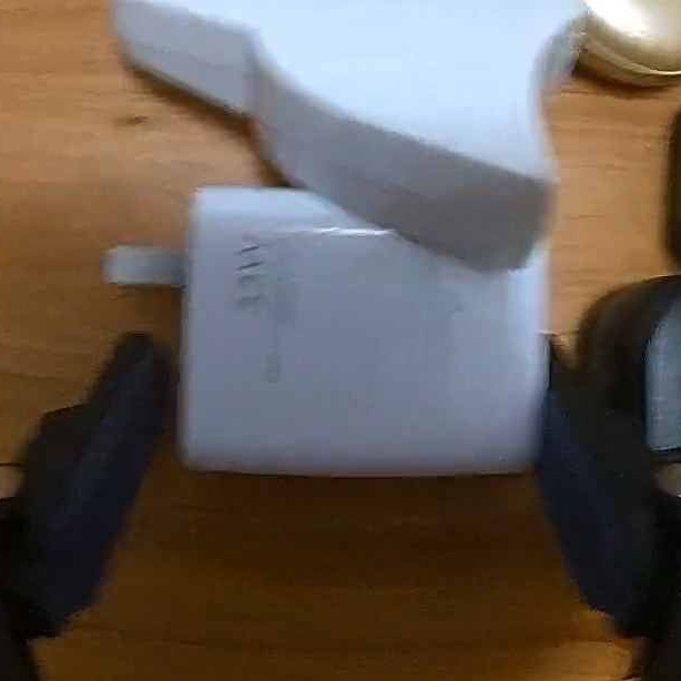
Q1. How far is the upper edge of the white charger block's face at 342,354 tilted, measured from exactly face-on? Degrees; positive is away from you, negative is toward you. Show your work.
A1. Normal (right, down, forward): [0.07, 0.07, -1.00]
Result: -5

